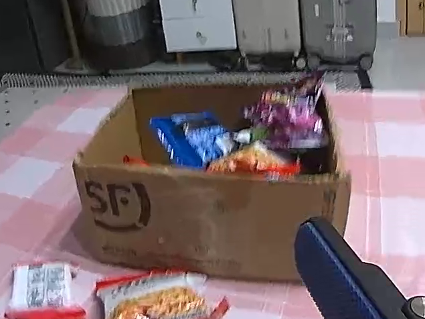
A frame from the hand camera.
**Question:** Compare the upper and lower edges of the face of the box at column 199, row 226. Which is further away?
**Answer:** The lower edge

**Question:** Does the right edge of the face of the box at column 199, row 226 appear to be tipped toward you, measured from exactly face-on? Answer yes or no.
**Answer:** Yes

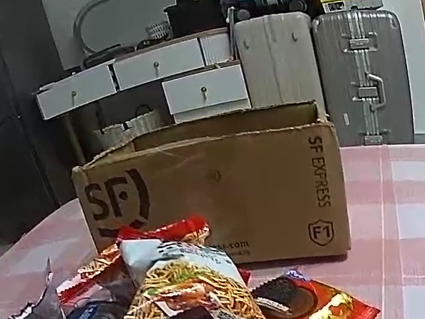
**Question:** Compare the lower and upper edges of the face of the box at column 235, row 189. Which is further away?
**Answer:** The lower edge

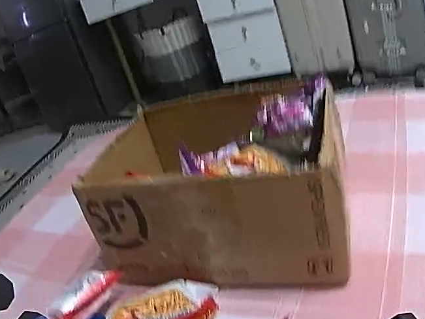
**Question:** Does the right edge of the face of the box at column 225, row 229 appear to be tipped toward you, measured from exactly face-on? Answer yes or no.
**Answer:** Yes

